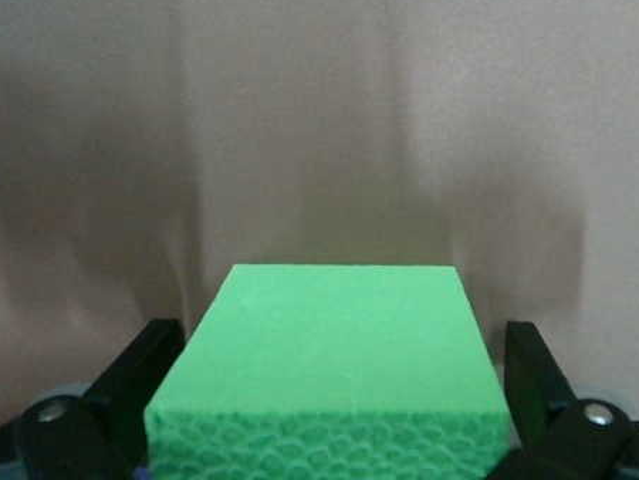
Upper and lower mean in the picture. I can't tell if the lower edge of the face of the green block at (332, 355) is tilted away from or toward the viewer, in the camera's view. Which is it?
Toward.
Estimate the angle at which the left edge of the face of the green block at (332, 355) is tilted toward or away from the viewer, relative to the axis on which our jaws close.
Toward by 2°.
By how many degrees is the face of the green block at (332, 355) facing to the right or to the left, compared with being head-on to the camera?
Left by 1°.
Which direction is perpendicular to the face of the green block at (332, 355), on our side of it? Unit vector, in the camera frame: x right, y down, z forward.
(-0.01, -0.92, -0.38)
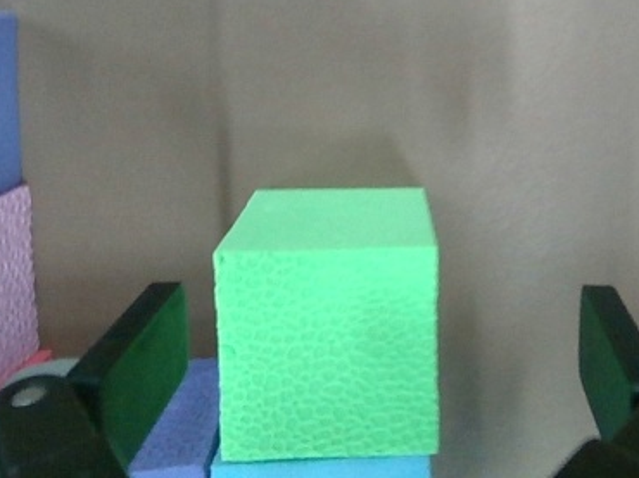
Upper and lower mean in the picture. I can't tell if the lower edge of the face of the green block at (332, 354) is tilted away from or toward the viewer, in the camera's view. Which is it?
Away.
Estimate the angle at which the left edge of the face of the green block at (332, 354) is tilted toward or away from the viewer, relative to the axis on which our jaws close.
Toward by 5°.
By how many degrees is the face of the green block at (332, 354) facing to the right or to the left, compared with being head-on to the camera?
Left by 3°.
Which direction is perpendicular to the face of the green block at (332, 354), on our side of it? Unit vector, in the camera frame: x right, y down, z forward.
(-0.07, 0.26, -0.96)
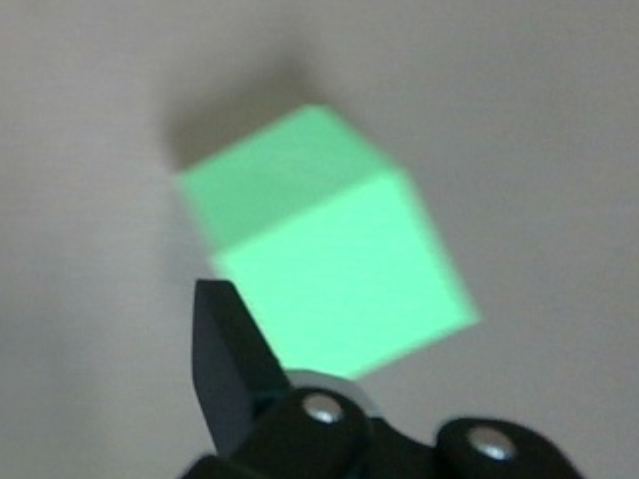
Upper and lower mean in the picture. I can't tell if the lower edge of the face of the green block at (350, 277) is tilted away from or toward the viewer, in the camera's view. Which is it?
Away.
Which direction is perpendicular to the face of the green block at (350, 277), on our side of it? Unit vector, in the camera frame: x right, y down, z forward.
(0.35, 0.44, -0.83)
